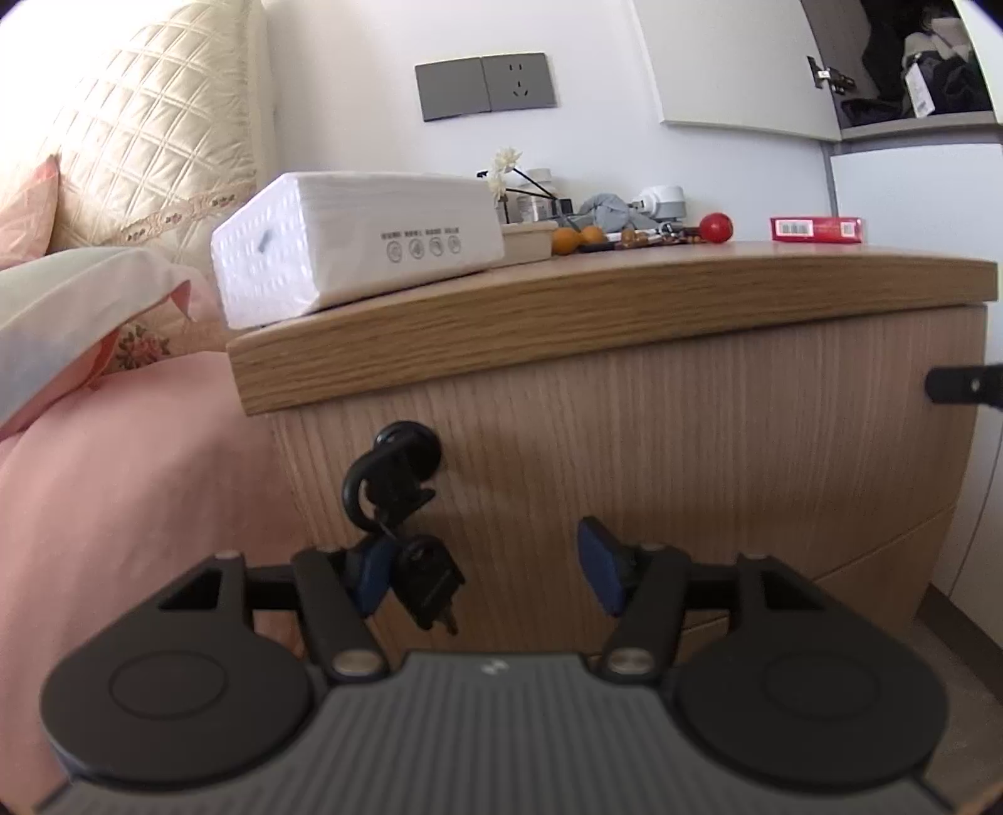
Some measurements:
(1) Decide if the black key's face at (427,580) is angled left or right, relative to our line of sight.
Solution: right
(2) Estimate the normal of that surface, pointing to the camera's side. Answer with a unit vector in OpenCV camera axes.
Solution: x=0.70, y=-0.04, z=-0.71
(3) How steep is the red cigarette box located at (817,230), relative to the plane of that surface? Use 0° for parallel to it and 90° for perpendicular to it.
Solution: 75 degrees
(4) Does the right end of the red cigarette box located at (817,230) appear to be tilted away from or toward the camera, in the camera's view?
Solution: toward the camera
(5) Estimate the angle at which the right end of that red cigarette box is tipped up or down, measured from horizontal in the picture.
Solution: 2 degrees down
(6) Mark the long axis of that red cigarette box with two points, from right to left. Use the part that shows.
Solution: (862,232) and (771,229)
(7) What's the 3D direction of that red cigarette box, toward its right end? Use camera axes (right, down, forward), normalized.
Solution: x=0.59, y=0.18, z=-0.79
